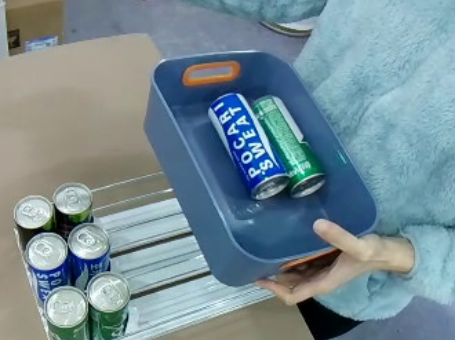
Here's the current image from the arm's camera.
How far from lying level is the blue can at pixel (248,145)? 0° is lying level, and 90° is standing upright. 5 deg.
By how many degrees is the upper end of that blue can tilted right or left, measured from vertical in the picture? 28 deg left.
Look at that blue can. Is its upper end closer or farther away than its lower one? Farther away.
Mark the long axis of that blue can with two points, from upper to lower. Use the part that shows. (222,96) and (274,195)
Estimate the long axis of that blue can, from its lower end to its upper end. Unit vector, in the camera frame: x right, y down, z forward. [-0.40, -0.82, 0.42]
